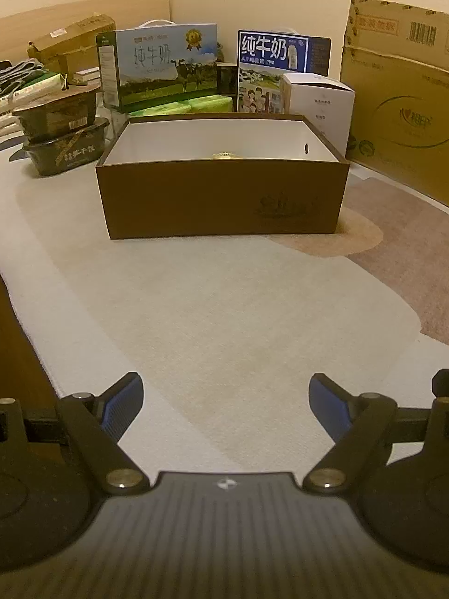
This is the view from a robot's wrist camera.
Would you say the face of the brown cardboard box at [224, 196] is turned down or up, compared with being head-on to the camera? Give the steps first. Normal (right, down, forward): [0.06, 0.72, -0.69]
Result: down
